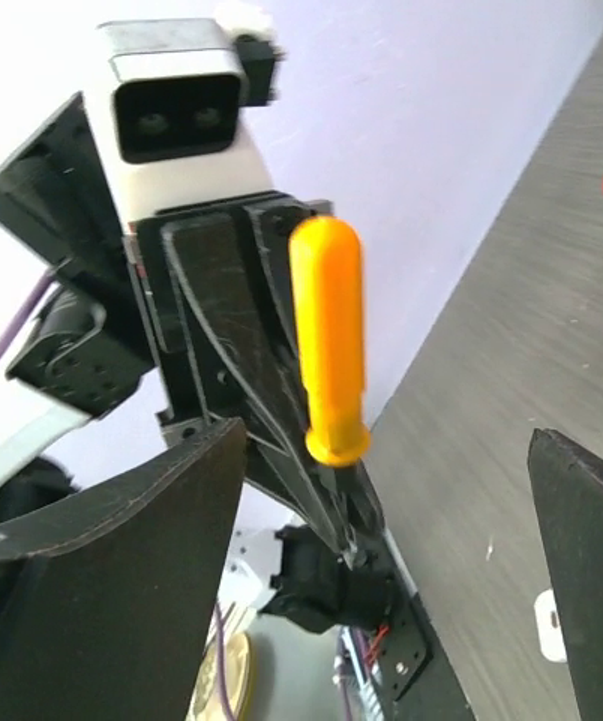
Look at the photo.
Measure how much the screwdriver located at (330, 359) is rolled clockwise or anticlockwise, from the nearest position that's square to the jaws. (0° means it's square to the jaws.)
2° anticlockwise
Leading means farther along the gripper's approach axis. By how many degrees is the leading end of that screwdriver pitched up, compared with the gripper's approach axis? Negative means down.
72
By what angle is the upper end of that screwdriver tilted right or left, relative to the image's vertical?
5° left
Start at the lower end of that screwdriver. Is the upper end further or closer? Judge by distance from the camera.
closer
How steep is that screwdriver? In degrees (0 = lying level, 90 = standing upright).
34°
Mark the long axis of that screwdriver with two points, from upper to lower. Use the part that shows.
(317, 217) and (344, 500)
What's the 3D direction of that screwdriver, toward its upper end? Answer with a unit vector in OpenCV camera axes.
[-0.10, -0.84, -0.53]
